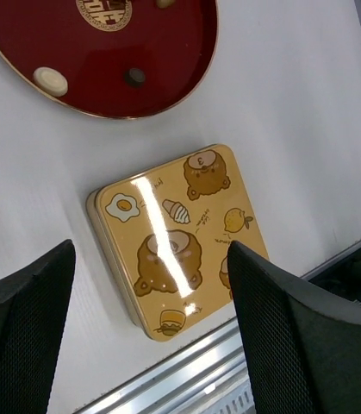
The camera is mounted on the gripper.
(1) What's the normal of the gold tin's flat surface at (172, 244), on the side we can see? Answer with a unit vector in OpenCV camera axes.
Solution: x=0.46, y=-0.05, z=-0.89
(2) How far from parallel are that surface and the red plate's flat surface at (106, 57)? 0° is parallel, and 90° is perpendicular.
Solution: 1 deg
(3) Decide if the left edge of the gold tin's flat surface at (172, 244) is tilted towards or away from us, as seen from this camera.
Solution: Towards us
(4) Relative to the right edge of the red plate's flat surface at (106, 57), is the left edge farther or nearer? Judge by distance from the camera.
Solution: Nearer
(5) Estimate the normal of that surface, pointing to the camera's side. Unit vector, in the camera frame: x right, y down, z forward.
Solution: x=0.46, y=-0.04, z=-0.89
